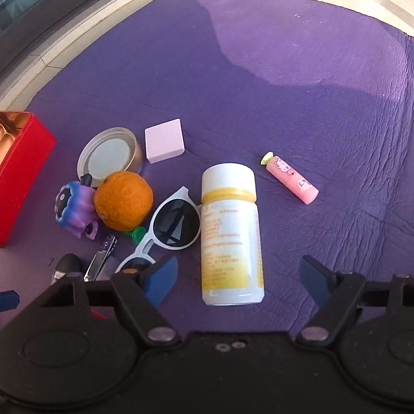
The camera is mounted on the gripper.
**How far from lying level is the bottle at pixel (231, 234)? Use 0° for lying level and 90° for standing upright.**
1 degree

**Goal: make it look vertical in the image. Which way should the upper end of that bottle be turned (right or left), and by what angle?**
turn it right by 3 degrees

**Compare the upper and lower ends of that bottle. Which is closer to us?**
lower

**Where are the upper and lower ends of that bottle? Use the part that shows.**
(228, 163) and (235, 304)

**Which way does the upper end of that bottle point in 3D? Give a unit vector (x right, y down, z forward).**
x=0.00, y=-0.91, z=0.42

